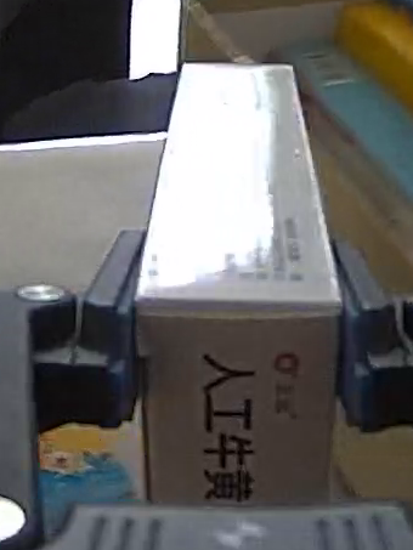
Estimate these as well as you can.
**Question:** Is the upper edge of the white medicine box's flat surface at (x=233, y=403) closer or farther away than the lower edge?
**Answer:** closer

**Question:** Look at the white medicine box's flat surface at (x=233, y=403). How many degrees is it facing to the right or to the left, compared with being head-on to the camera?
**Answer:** 4 degrees left

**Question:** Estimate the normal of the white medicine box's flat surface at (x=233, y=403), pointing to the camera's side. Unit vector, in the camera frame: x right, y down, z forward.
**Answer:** x=-0.08, y=0.38, z=-0.92

